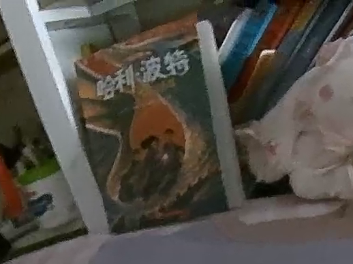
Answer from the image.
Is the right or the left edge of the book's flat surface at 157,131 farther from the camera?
The left edge.
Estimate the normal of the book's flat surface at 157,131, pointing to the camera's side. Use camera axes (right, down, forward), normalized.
[-0.53, 0.04, -0.84]
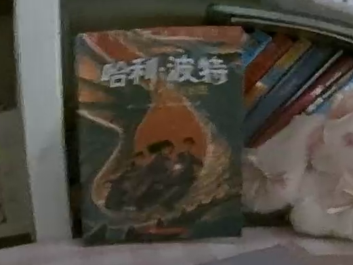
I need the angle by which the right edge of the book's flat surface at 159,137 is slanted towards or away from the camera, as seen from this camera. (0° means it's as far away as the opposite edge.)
3 degrees towards the camera.
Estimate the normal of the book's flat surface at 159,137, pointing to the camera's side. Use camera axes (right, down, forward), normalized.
[-0.02, -0.10, -1.00]
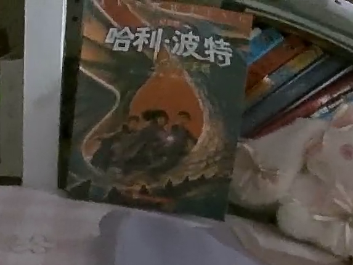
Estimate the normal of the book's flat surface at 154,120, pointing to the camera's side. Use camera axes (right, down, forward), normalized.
[-0.06, -0.09, -0.99]
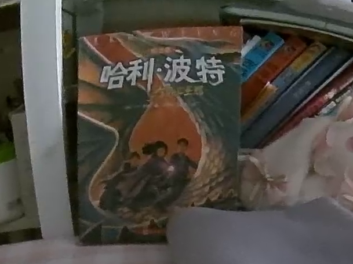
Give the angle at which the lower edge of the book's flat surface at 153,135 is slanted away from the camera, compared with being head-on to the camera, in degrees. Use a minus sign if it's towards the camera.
-5
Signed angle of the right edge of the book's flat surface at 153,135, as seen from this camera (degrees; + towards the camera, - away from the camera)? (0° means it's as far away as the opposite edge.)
13
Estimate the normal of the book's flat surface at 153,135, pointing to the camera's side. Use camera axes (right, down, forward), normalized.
[-0.17, -0.09, -0.98]
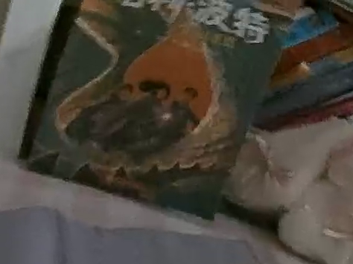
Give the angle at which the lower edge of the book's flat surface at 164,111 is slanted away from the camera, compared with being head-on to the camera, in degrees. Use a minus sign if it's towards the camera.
-6
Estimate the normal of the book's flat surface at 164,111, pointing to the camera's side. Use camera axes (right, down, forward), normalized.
[-0.06, -0.06, -1.00]
